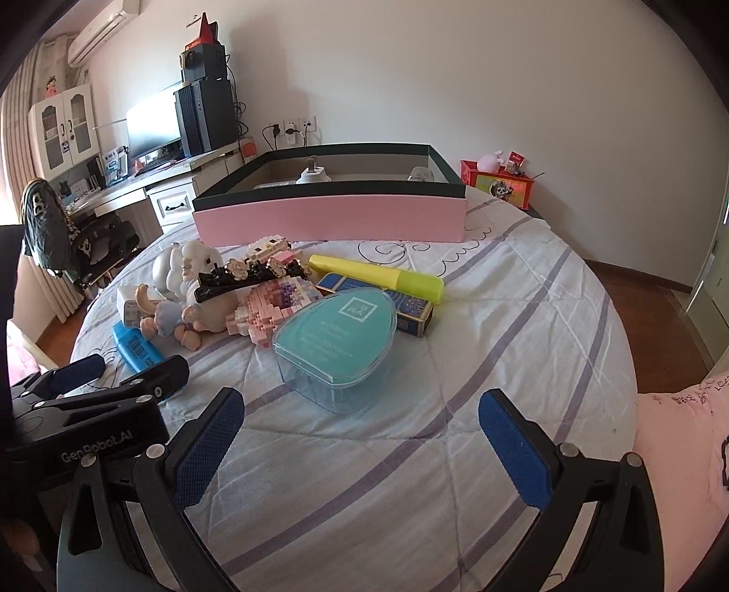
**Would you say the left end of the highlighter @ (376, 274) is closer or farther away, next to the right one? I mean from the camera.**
Farther away

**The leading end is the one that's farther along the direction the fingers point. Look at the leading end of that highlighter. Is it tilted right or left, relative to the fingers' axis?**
Left

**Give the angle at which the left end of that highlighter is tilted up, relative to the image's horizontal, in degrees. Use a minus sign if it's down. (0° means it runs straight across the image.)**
13

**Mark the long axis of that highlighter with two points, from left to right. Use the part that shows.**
(309, 259) and (443, 291)

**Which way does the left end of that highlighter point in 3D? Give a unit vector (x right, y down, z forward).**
x=-0.89, y=-0.24, z=0.38

